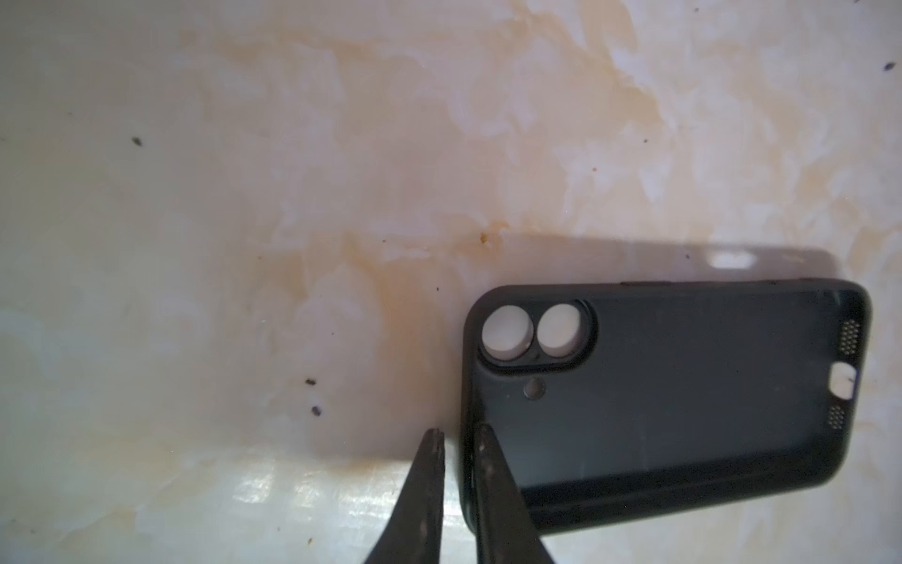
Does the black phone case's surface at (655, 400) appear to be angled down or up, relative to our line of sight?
Down
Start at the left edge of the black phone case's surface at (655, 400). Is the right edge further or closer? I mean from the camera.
Further
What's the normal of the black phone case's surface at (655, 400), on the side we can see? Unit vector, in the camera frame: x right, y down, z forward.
[0.17, 0.15, -0.97]
